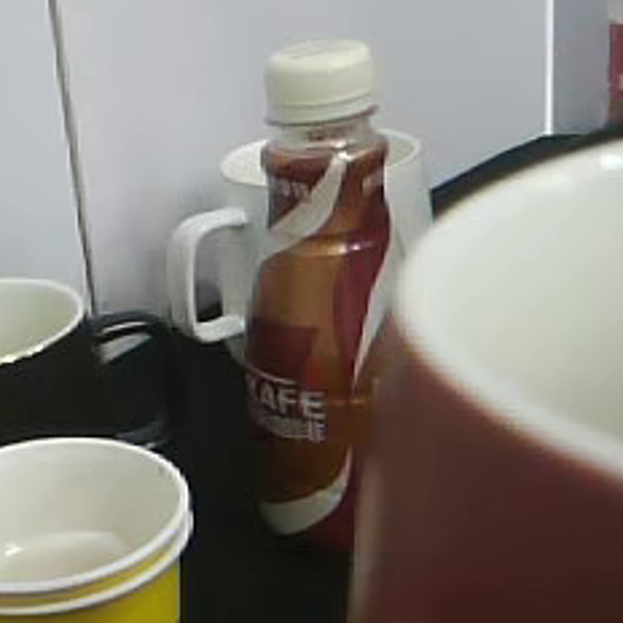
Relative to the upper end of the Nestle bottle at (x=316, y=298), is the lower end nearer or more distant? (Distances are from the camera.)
more distant
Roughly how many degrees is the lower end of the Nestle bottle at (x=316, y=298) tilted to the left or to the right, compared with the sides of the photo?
left by 3 degrees
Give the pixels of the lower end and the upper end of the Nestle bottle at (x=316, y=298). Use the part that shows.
(x=302, y=546) and (x=331, y=41)
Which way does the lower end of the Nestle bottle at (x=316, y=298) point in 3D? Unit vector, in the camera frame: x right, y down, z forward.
(-0.04, 0.98, 0.21)
